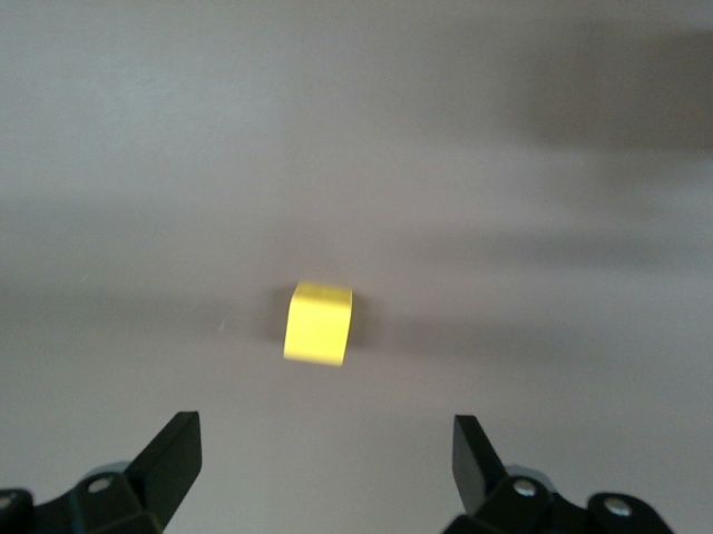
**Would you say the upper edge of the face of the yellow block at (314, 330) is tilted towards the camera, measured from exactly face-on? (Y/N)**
Y

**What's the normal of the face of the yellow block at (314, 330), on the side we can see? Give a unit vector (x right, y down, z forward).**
(0.01, 0.25, -0.97)

